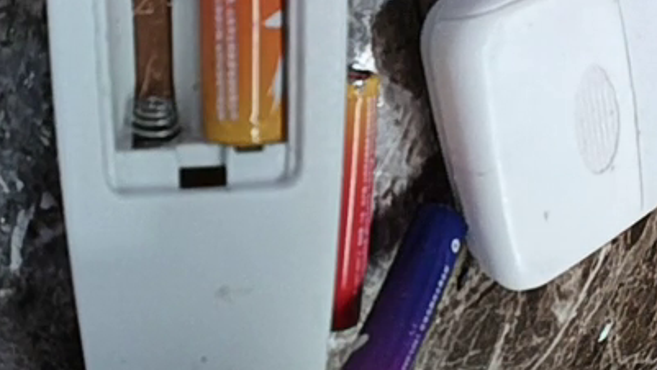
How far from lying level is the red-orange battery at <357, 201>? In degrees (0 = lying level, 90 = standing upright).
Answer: 4 deg
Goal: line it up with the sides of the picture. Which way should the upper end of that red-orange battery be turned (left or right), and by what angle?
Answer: Turn it 4 deg left
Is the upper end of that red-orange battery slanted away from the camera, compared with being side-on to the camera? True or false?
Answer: False
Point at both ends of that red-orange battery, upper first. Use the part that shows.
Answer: <364, 72> and <345, 330>
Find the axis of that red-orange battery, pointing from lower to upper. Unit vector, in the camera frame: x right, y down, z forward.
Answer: (0.05, -0.97, -0.23)
